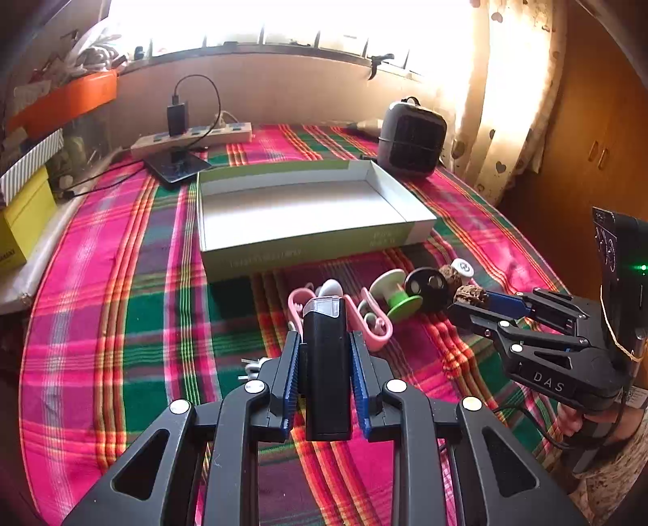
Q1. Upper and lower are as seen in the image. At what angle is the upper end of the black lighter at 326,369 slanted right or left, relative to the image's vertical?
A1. 1 degree left

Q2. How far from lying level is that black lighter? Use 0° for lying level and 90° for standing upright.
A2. 13 degrees

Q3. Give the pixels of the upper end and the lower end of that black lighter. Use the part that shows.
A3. 325,296 and 327,441

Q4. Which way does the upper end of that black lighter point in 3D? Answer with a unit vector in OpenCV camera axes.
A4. x=-0.01, y=-0.85, z=0.52

